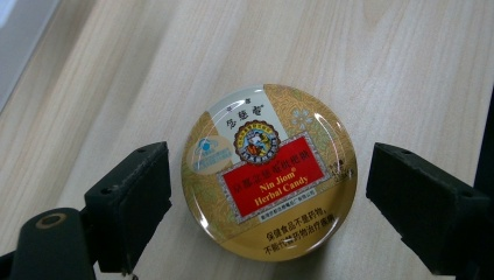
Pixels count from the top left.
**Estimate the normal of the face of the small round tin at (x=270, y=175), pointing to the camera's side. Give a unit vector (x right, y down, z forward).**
x=0.00, y=-0.15, z=-0.99

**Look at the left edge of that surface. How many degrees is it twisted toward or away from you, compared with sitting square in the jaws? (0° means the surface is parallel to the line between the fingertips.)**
0°

